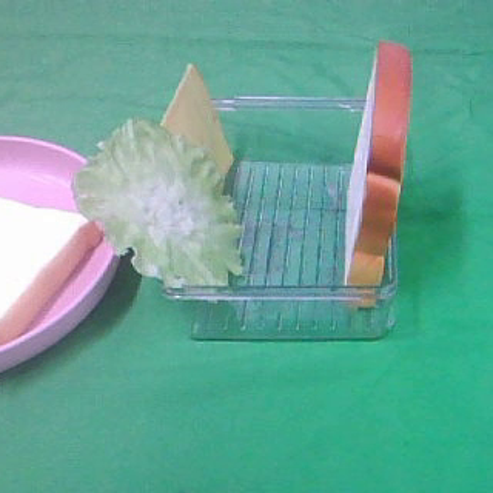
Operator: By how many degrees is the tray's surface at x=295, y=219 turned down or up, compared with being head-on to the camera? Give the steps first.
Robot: Normal (right, down, forward): (-0.11, -0.75, -0.66)
Result: 50° up
